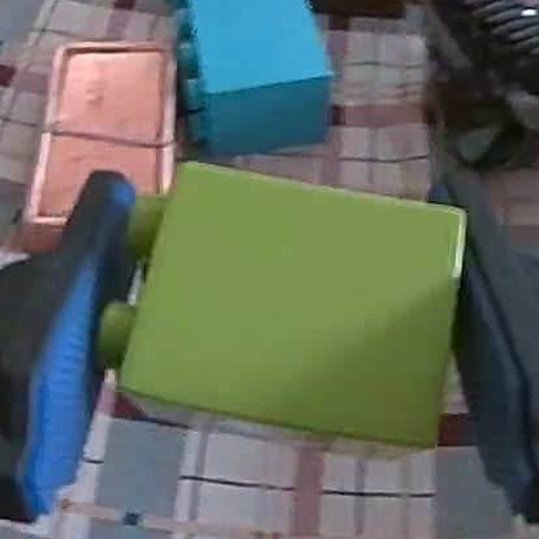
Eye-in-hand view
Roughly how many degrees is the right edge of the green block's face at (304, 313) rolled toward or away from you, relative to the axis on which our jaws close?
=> 0 degrees
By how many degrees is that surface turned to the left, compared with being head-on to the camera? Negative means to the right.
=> -2
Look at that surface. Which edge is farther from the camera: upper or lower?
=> upper
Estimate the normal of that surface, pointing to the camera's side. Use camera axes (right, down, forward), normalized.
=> x=0.00, y=-0.30, z=-0.95
